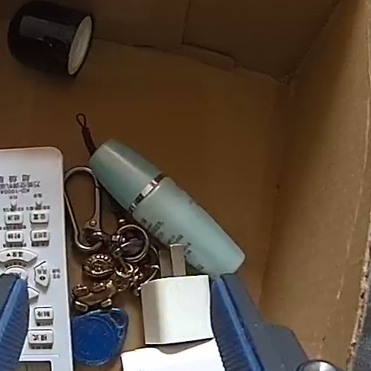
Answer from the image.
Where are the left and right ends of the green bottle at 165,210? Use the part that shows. 97,146 and 234,274
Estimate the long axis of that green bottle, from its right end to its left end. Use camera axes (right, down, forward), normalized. [-0.74, -0.67, 0.08]
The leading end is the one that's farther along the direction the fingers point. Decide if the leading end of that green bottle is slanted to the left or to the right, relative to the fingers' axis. left
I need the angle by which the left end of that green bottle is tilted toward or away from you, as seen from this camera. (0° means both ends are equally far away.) away by 4 deg
